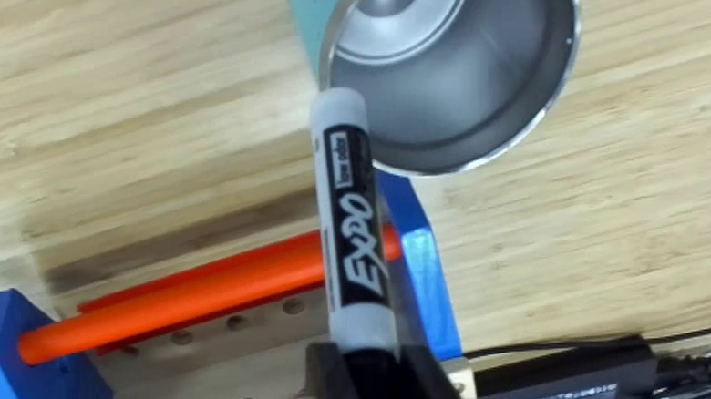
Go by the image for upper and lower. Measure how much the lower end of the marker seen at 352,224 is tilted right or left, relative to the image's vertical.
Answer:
6° right
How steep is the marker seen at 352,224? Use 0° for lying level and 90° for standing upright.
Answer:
75°
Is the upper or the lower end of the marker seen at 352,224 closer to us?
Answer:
lower
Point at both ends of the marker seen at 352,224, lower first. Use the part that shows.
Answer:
367,356 and 337,87
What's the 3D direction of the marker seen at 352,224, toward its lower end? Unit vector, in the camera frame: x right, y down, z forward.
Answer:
x=0.10, y=0.75, z=-0.66
